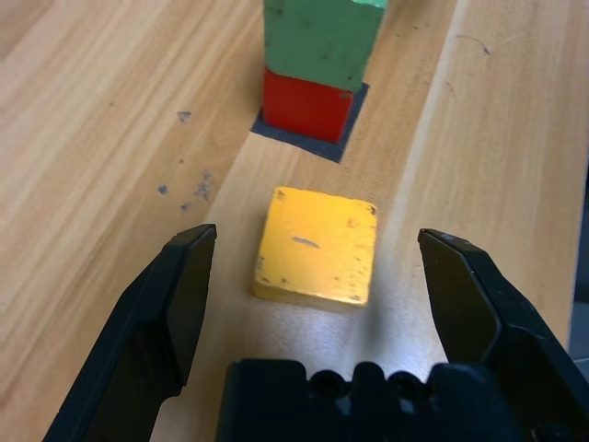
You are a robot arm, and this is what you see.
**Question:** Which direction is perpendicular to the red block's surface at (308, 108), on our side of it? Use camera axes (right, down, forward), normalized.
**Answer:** [-0.24, 0.90, -0.38]

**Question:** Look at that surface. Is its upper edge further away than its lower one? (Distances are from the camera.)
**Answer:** no

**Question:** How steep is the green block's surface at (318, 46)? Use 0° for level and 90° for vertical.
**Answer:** 90°

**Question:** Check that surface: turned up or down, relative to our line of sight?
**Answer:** down

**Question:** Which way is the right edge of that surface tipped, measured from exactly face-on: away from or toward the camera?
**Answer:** toward the camera

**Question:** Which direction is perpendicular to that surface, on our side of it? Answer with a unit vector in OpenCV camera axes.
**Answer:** [-0.23, 0.90, -0.36]

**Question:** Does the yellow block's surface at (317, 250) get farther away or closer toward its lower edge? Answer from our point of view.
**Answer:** closer

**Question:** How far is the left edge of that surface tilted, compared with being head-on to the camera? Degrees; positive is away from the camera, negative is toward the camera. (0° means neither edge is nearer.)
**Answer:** -6

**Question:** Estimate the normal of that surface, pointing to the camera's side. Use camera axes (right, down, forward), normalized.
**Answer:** [0.05, -0.36, -0.93]

